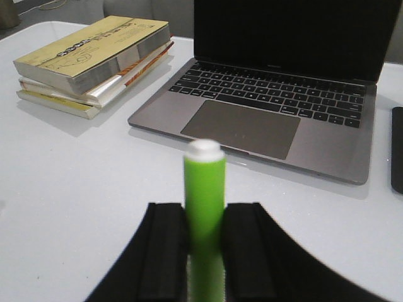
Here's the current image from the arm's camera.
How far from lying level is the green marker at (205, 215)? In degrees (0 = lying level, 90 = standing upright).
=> 67°
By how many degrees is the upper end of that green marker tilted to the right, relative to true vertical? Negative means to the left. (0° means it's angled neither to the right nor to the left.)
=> 5
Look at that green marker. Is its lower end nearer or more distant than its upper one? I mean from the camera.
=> More distant
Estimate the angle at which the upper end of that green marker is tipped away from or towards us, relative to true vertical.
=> 23° away from us
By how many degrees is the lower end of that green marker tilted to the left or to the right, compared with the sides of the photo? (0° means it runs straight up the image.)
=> 1° to the right
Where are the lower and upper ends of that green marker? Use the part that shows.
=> (206, 301) and (204, 139)
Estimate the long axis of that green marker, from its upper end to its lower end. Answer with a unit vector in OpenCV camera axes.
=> x=0.02, y=0.93, z=0.36
